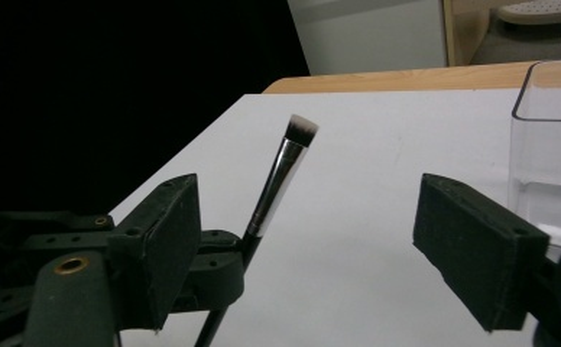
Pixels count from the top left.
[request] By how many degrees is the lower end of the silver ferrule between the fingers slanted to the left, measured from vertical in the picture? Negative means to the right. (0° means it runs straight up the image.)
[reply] 25
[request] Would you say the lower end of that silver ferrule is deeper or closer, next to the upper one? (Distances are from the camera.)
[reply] Deeper
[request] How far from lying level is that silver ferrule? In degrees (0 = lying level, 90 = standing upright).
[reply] 43°
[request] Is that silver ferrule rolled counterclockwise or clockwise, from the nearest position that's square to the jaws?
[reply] CW
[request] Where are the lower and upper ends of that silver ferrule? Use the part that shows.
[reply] column 253, row 235 and column 295, row 142
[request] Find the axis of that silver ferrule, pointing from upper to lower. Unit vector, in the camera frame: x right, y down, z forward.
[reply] (-0.39, 0.85, 0.36)
